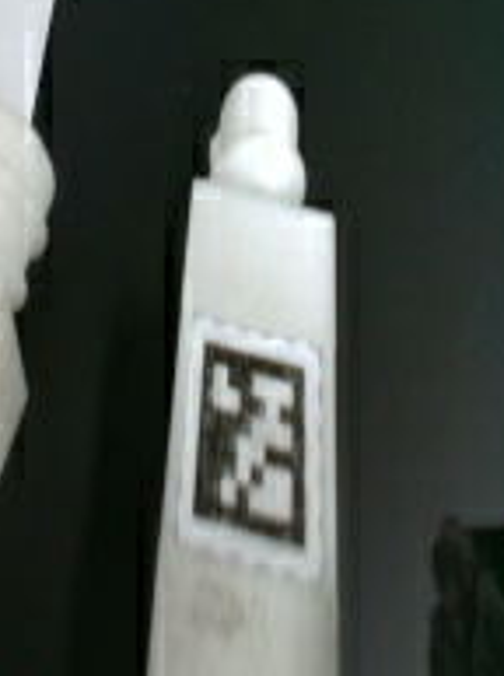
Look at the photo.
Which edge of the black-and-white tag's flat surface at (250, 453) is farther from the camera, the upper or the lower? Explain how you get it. Normal (right, down, forward): [0.18, -0.50, -0.85]
Result: the upper edge
